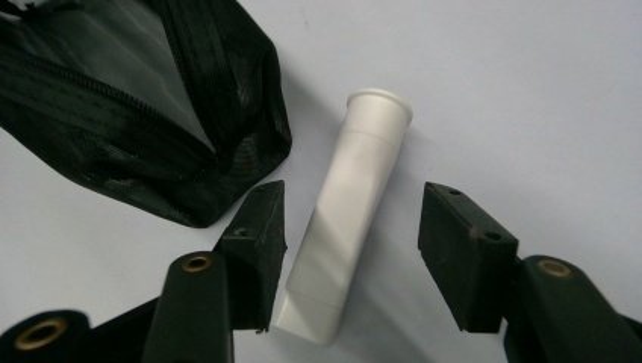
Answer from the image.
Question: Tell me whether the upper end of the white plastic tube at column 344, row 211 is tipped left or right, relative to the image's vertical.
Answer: right

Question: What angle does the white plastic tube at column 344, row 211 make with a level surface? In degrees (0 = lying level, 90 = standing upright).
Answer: 8°

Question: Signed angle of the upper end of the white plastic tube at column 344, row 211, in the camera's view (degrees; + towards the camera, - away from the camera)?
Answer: -7

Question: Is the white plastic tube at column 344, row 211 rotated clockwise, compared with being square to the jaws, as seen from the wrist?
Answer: yes

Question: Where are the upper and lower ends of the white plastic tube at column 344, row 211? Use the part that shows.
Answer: column 385, row 92 and column 301, row 336

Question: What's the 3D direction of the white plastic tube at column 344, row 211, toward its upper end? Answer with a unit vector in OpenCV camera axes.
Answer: [0.34, -0.93, 0.16]

